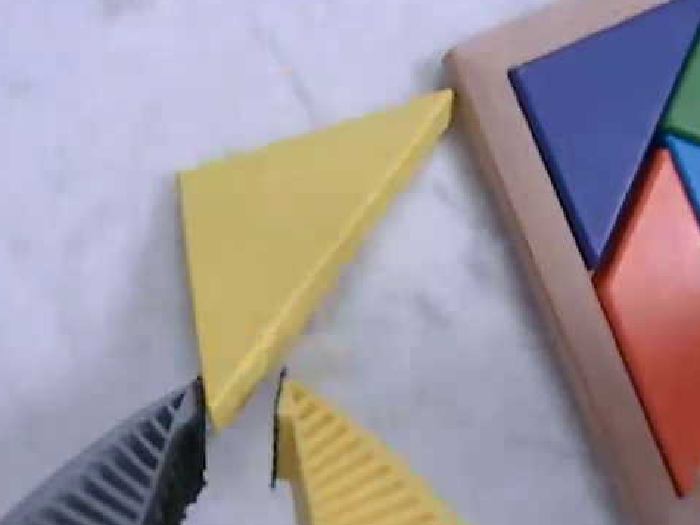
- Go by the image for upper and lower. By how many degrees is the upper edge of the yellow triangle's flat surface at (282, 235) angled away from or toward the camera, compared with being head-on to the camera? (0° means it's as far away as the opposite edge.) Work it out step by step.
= Normal (right, down, forward): [-0.10, -0.53, -0.84]
Result: away from the camera by 35 degrees
